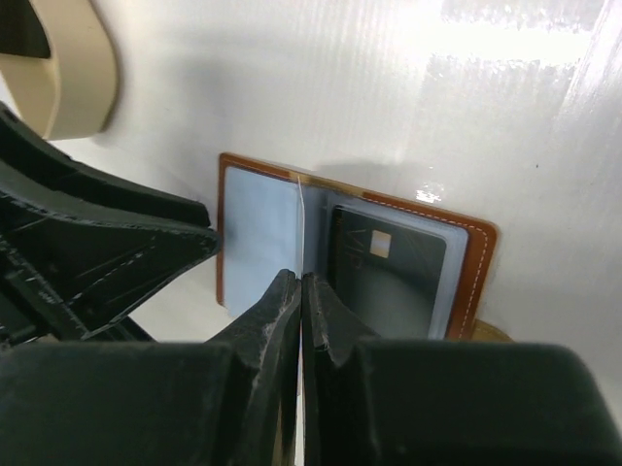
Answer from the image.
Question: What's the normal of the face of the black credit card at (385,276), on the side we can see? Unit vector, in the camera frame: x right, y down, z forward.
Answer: (-0.59, 0.24, -0.77)

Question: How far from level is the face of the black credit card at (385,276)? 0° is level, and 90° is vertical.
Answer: 1°

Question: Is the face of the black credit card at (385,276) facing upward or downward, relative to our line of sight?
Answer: Downward

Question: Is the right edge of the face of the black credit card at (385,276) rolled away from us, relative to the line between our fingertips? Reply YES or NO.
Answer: NO

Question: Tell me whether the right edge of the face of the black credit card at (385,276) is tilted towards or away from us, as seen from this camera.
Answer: Towards us

